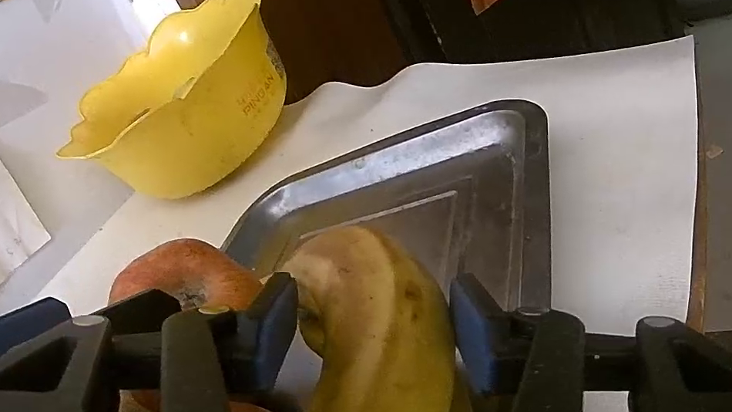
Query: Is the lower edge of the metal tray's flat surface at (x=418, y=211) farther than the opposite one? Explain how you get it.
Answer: Normal (right, down, forward): (-0.49, -0.72, -0.50)
Result: No
